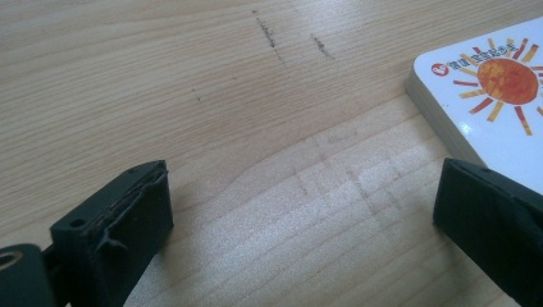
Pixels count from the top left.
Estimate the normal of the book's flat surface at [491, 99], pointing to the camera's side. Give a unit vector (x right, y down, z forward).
(-0.05, -0.42, -0.90)
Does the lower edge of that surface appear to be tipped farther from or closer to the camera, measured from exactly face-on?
closer
